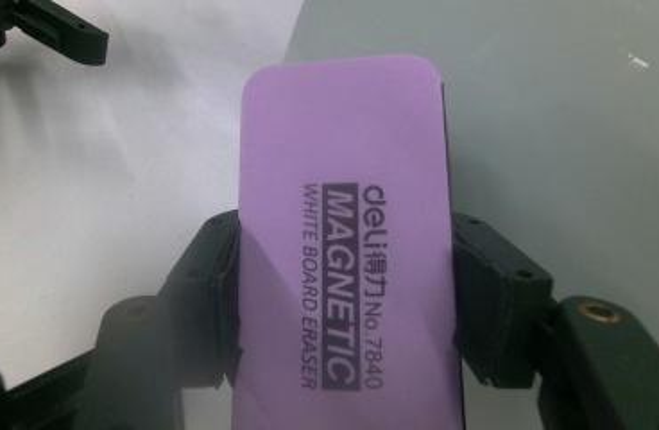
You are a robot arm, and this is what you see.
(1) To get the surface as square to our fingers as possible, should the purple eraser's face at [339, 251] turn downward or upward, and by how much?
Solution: Turn it 31 degrees down
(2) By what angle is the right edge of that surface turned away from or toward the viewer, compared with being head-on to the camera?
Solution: 6 degrees toward
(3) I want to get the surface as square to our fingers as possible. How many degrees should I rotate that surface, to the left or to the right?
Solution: Turn it 13 degrees right
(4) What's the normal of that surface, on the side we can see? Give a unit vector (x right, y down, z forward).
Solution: x=-0.13, y=-0.22, z=-0.97
